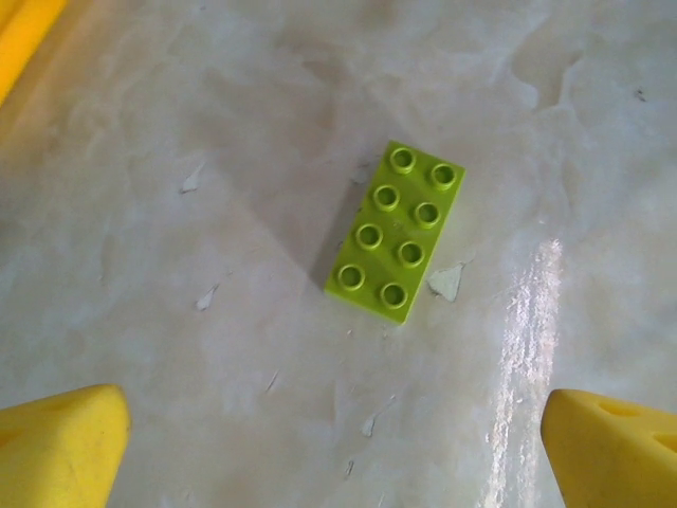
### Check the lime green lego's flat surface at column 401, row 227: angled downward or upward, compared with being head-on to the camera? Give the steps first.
Normal (right, down, forward): (-0.05, -0.24, -0.97)
Result: Upward.

